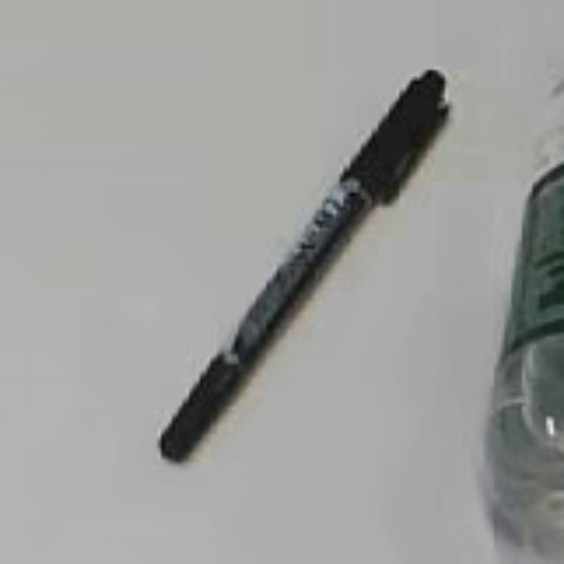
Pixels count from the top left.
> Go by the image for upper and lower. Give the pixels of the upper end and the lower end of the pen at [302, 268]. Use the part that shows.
[444, 77] and [163, 456]
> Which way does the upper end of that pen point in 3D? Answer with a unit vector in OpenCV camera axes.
[0.51, -0.68, 0.52]
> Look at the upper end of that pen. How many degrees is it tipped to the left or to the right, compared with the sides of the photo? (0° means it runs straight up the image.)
right by 37°
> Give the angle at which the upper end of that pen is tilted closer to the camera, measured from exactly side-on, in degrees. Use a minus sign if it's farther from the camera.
-33
